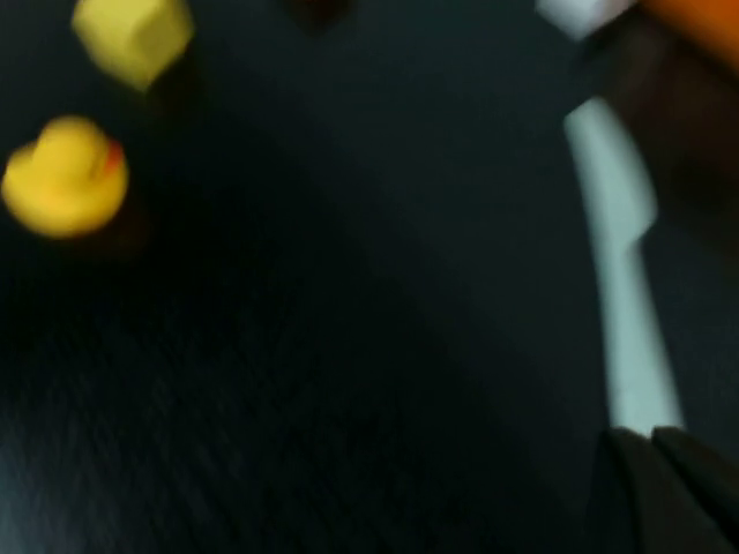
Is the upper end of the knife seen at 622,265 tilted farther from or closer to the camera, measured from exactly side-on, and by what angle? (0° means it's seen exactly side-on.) 26 degrees farther
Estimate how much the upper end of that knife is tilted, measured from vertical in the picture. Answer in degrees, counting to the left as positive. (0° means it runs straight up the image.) 7
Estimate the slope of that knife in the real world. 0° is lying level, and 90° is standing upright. 0 degrees
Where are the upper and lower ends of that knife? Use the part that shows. 601,96 and 644,434
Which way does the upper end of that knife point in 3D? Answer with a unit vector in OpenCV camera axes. (0.03, -0.91, 0.42)
